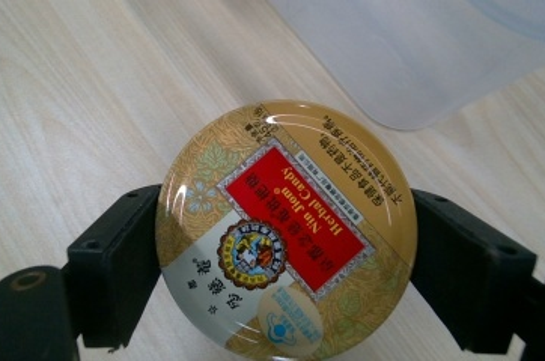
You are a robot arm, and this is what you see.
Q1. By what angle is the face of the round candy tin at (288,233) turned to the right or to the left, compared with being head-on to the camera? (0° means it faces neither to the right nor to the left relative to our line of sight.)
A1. right by 5°

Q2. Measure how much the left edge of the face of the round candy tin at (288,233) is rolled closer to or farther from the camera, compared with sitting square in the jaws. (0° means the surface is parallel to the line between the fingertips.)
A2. farther by 2°

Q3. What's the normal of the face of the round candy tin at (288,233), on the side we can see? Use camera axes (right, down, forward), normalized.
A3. (0.04, -0.04, -1.00)

